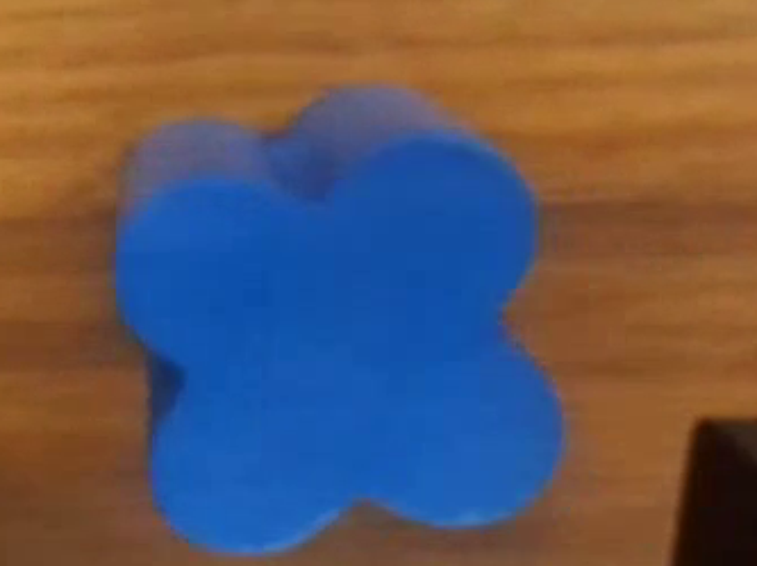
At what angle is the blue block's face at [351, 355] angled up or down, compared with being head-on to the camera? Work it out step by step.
Normal (right, down, forward): (0.13, 0.25, -0.96)
Result: 17 degrees down
